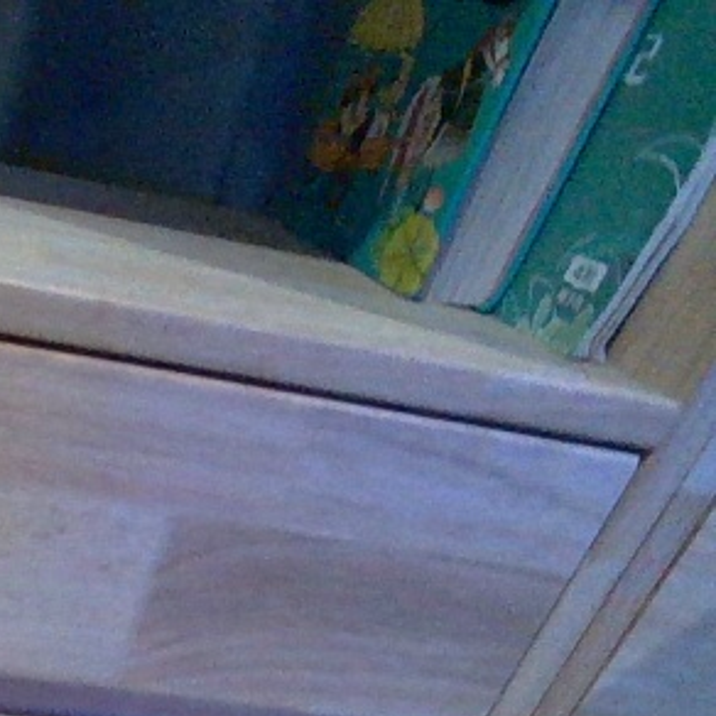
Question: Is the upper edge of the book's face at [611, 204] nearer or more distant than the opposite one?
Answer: more distant

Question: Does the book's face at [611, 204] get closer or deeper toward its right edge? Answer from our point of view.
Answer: closer

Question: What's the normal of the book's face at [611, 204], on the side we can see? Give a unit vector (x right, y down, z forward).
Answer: x=-0.84, y=-0.23, z=-0.48

